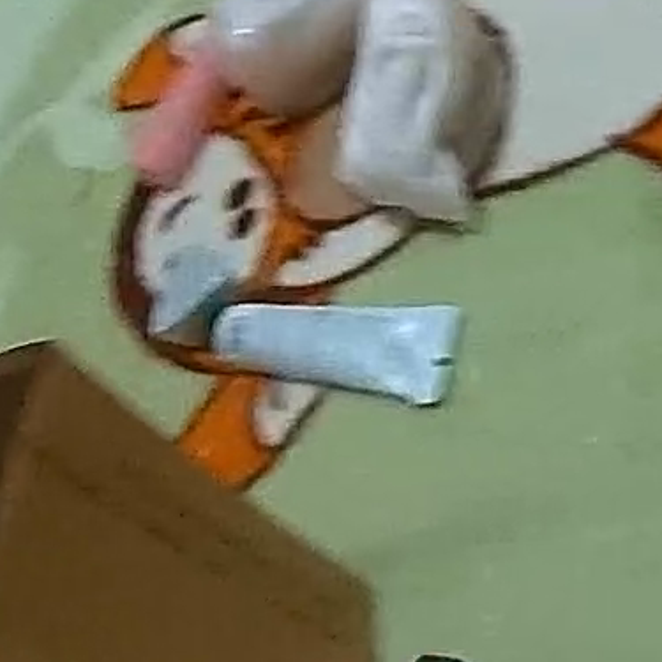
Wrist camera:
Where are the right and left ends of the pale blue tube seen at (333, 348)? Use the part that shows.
(458, 363) and (210, 332)
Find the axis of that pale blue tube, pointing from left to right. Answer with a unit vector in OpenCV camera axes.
(0.87, 0.10, -0.49)
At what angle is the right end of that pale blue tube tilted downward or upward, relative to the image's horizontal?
7 degrees downward
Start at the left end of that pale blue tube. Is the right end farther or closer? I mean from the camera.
Closer
